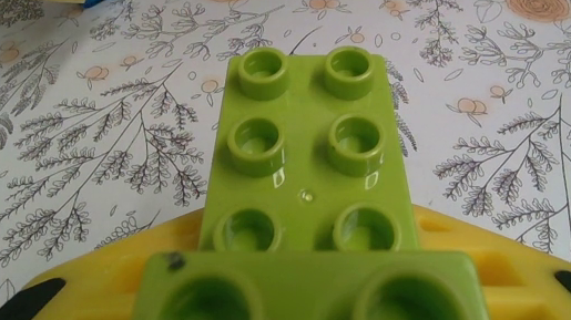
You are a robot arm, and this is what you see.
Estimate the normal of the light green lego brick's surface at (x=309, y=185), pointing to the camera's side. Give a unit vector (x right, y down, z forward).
x=-0.05, y=-0.51, z=-0.86

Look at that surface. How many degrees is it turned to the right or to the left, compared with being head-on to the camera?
1° left.

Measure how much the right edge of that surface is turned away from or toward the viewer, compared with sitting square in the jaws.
0°.

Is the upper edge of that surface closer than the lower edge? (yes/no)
No.

